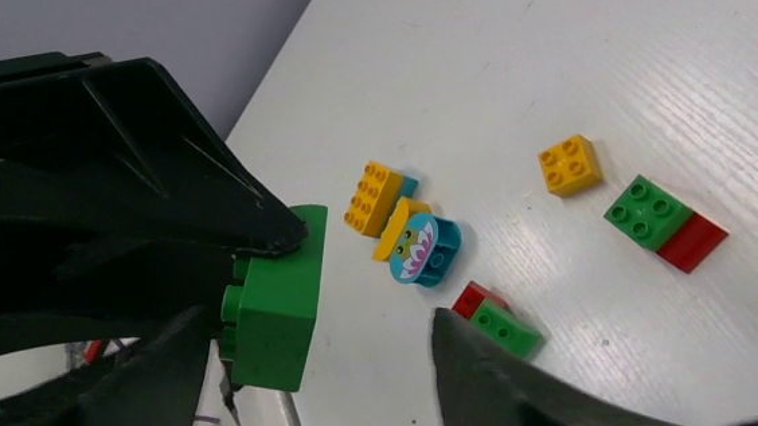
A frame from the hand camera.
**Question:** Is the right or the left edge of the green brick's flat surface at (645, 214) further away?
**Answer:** left

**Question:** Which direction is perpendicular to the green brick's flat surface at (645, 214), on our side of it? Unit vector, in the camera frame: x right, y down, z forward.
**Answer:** (-0.69, -0.18, -0.70)

